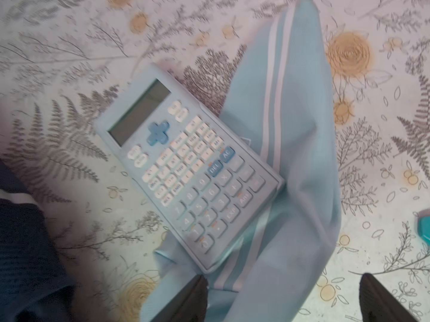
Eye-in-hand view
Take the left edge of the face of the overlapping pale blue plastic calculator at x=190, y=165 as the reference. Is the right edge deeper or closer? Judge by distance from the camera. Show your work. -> Normal (right, down, forward): (-0.45, -0.26, -0.86)
Result: Closer
